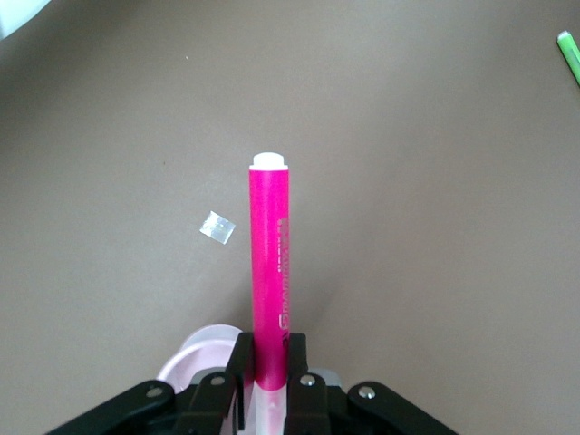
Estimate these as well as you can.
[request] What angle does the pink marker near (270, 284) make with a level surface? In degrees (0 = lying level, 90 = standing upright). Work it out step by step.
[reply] Ends: upper (268, 152); lower (272, 434)
Axis, lower to upper (right, down, forward): (0.00, -0.99, -0.15)
Up: (0.17, -0.14, -0.98)
Result: 16 degrees
